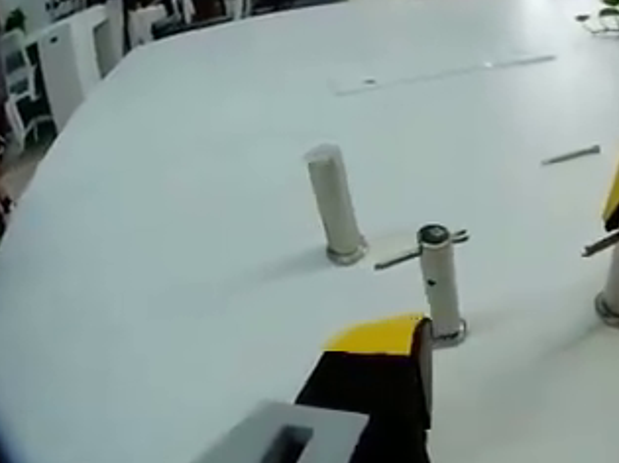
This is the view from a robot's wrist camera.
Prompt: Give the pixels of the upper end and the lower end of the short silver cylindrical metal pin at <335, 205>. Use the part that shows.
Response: <323, 145> and <351, 264>

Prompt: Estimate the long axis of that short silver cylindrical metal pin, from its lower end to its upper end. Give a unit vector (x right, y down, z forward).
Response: x=-0.23, y=-0.76, z=-0.60

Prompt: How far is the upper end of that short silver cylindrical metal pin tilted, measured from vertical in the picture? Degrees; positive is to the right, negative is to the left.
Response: -13

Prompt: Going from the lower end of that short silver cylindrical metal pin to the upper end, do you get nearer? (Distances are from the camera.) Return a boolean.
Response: True

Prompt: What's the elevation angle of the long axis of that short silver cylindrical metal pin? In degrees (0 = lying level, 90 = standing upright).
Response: 89°.

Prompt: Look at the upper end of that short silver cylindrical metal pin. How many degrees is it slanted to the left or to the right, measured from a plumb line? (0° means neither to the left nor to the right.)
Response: 0°.

